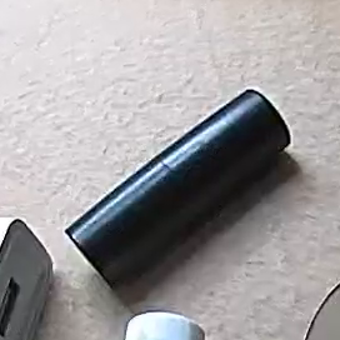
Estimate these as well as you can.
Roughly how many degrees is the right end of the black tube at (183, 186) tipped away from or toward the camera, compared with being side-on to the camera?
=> Away from the camera by 11 deg.
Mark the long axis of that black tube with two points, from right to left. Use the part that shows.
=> (274, 107) and (95, 269)
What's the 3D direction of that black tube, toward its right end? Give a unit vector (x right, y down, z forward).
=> (0.73, -0.66, 0.18)
